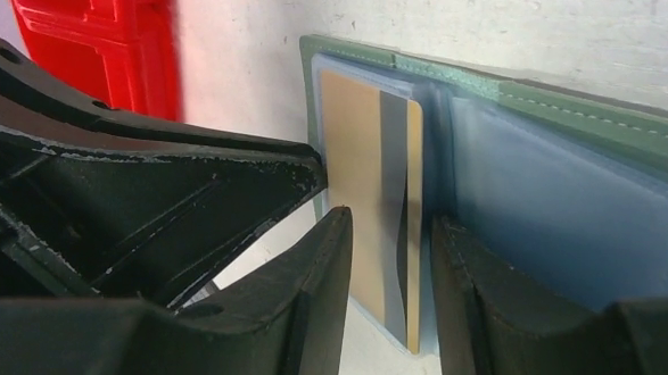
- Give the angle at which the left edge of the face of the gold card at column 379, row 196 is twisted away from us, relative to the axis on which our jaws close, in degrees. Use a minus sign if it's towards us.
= 49
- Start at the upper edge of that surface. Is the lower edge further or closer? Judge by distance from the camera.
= further
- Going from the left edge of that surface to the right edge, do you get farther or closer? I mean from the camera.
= closer
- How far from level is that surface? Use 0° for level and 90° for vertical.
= 5 deg
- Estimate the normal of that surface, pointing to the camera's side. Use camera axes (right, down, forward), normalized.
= [-0.83, 0.27, -0.49]
